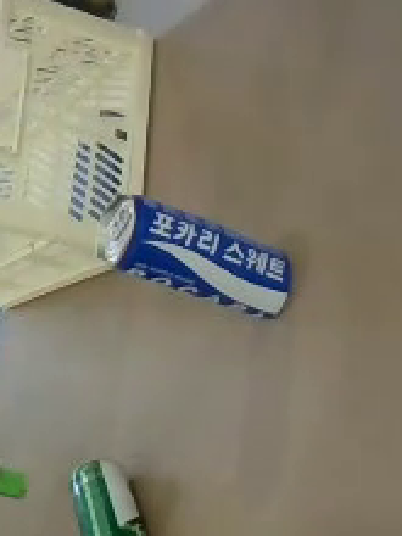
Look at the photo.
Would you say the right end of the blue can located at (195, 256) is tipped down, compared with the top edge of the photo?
yes
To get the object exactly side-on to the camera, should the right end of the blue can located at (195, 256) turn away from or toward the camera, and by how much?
turn it 26 deg toward the camera
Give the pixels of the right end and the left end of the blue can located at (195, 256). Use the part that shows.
(289, 290) and (100, 225)
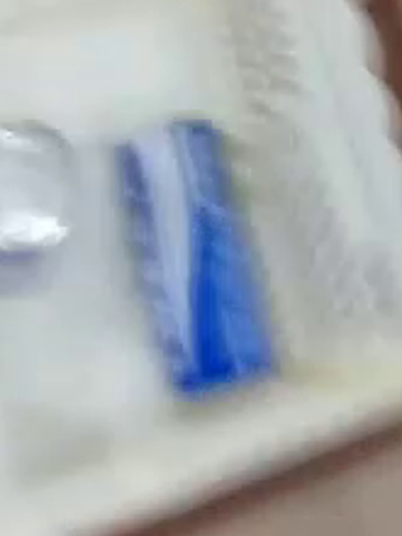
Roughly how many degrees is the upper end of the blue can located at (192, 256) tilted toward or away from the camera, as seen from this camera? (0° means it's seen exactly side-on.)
3 deg away
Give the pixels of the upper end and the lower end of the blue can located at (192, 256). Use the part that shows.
(159, 124) and (230, 387)
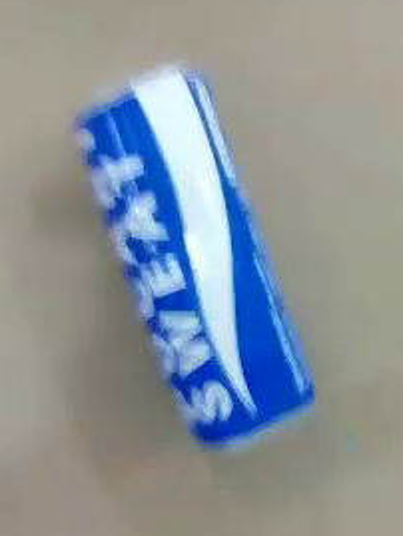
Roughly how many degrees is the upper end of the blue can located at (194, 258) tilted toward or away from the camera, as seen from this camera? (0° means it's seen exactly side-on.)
2 deg toward
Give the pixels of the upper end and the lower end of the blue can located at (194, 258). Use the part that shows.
(134, 79) and (259, 436)
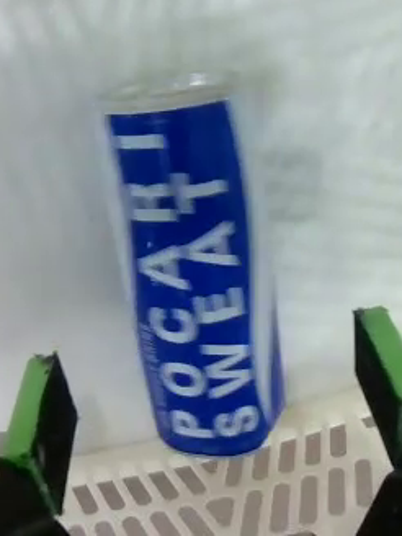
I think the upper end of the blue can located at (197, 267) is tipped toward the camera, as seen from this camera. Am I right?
yes
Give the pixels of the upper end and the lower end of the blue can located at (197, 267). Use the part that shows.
(170, 79) and (224, 456)
